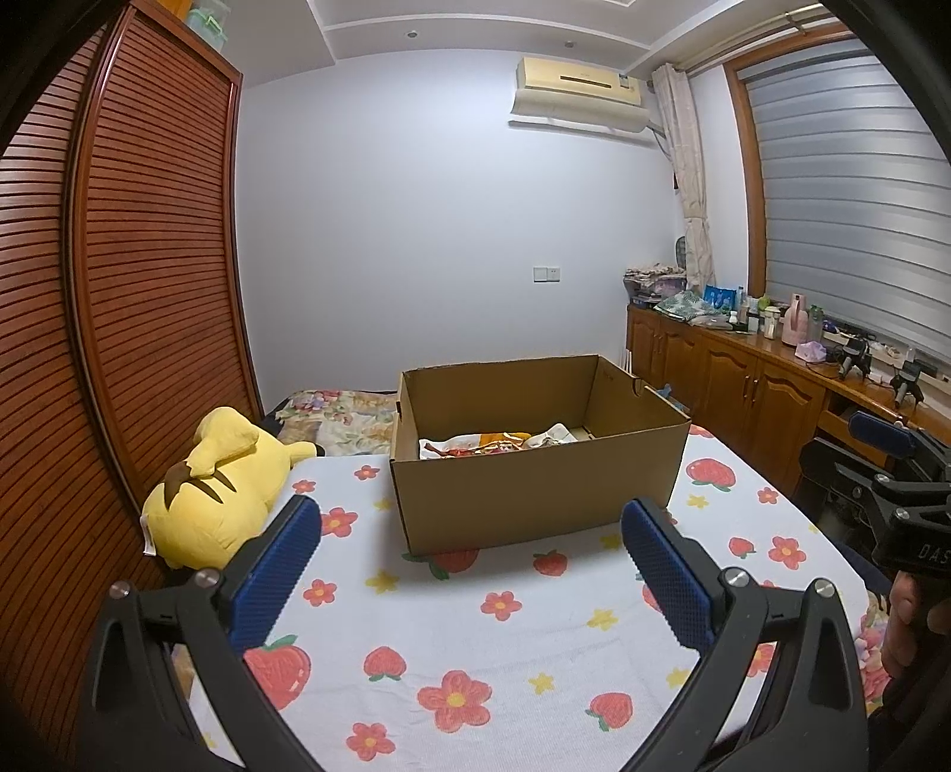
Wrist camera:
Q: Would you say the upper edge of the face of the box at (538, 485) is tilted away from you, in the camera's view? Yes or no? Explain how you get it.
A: Normal (right, down, forward): (0.15, 0.41, -0.90)
Result: No
